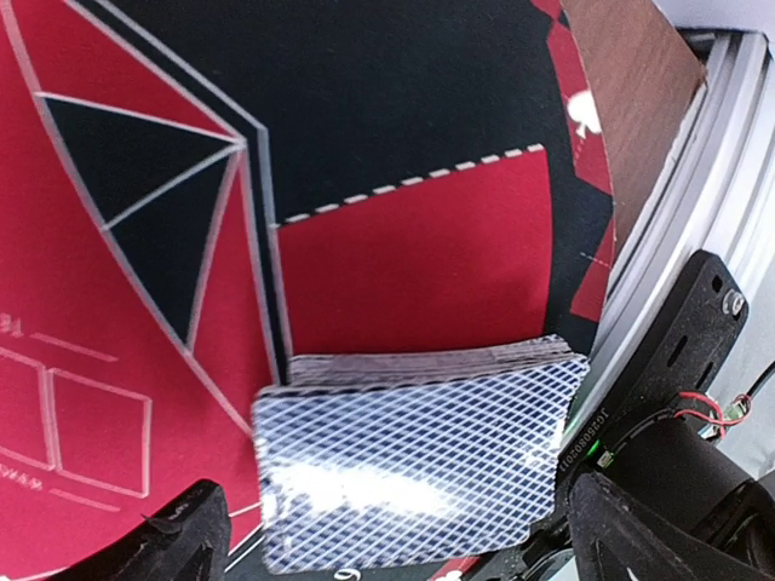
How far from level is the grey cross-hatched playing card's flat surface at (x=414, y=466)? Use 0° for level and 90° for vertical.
15°

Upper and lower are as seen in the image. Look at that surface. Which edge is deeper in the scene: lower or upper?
lower

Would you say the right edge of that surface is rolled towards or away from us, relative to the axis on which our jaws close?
away

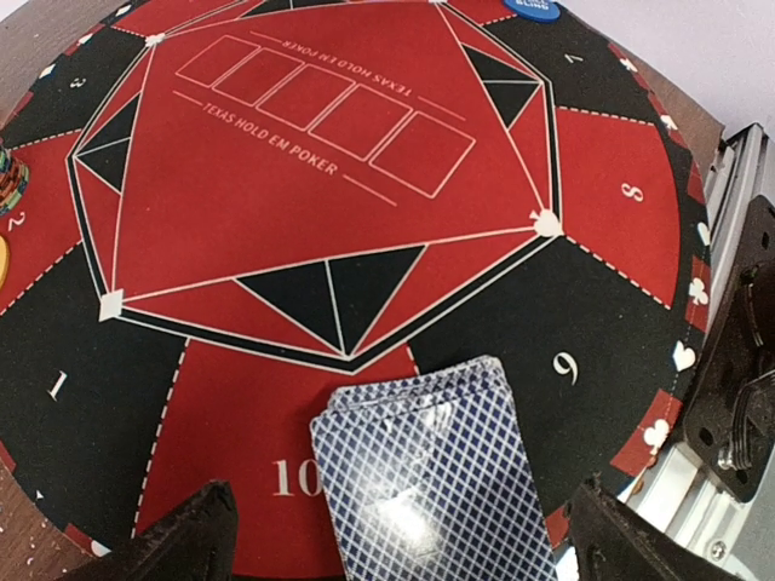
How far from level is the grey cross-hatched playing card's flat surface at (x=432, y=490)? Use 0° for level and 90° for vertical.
1°

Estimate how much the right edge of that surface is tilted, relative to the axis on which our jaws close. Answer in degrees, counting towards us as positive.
-6

